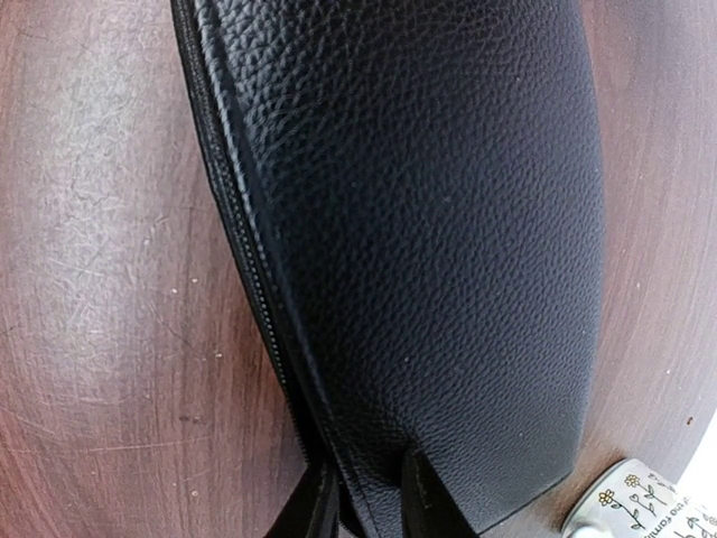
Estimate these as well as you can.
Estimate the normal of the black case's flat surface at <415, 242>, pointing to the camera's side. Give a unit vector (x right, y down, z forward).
x=0.39, y=0.23, z=-0.89

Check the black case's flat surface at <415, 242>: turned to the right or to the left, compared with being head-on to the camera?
right

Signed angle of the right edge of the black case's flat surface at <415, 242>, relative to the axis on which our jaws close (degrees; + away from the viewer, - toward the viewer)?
24

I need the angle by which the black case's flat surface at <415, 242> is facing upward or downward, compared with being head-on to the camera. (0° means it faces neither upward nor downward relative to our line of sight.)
down by 12 degrees

